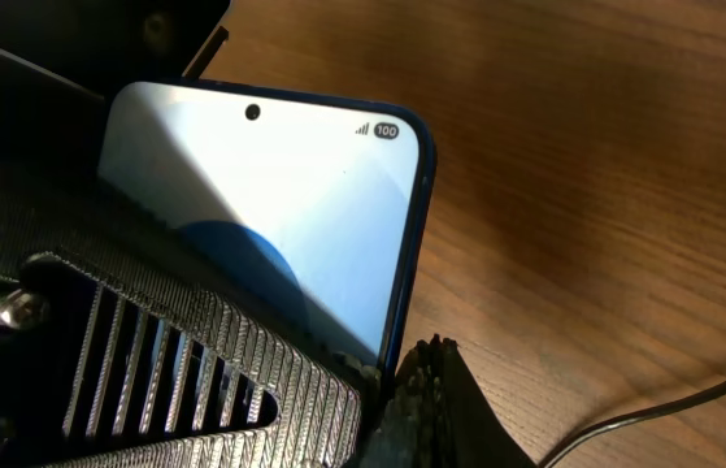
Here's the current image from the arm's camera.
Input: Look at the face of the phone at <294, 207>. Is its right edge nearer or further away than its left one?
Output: nearer
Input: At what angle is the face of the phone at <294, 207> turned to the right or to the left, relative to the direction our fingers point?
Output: 17° left
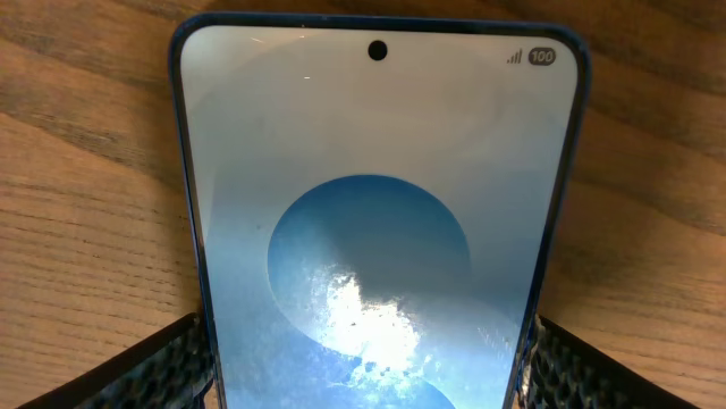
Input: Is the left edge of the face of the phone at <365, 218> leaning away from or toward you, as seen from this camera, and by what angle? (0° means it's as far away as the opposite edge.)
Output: 2° away
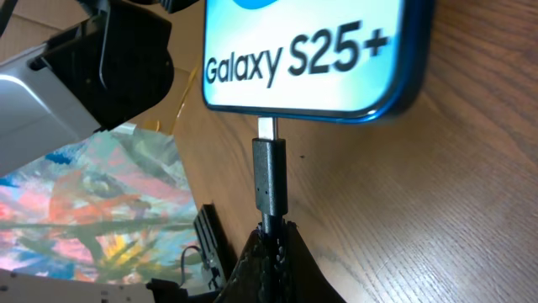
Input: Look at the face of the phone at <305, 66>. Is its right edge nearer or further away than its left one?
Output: nearer
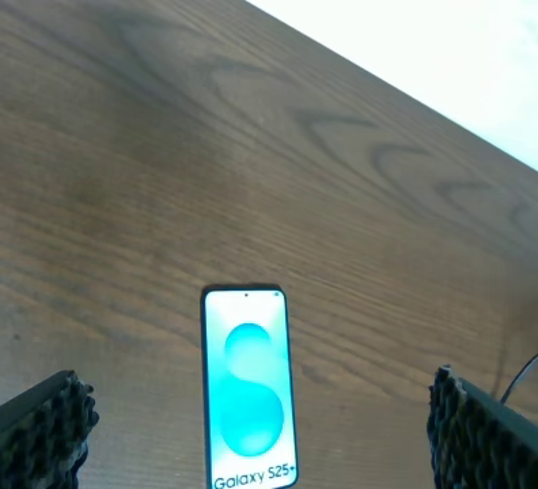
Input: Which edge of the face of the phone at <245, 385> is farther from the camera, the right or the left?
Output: right
